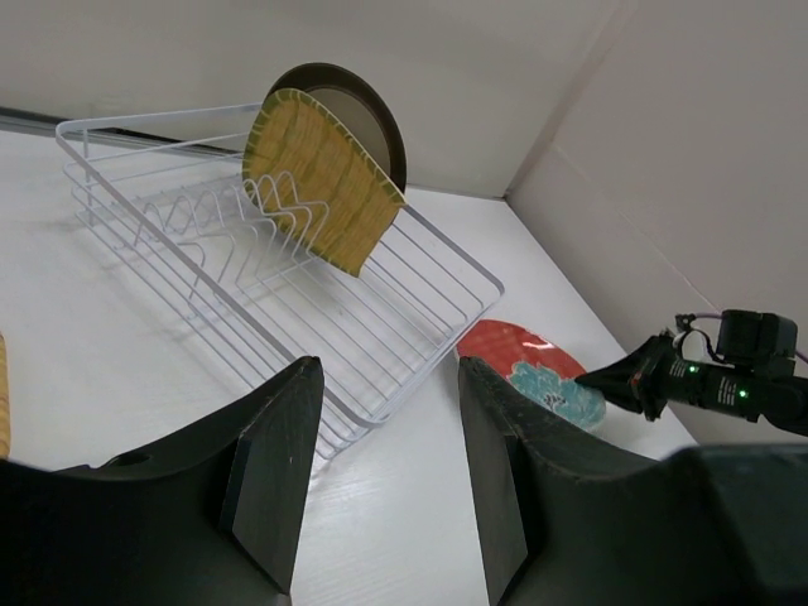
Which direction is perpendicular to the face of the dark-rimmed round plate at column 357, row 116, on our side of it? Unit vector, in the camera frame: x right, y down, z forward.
x=-0.26, y=0.26, z=-0.93
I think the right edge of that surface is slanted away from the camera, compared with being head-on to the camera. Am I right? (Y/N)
N
